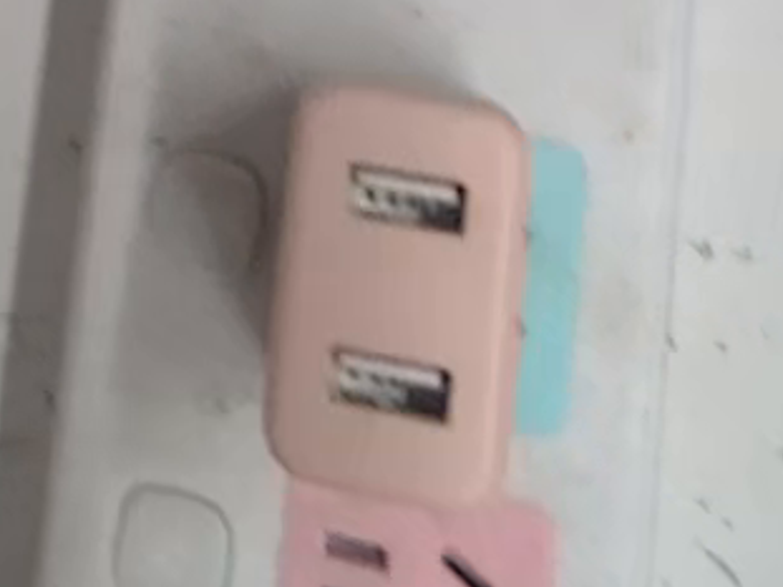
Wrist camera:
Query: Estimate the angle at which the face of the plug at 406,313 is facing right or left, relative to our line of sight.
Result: 0°
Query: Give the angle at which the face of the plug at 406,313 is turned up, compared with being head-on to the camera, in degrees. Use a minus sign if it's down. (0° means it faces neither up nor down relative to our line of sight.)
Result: -8
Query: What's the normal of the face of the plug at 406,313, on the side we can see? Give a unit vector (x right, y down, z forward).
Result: [0.00, 0.12, -0.99]
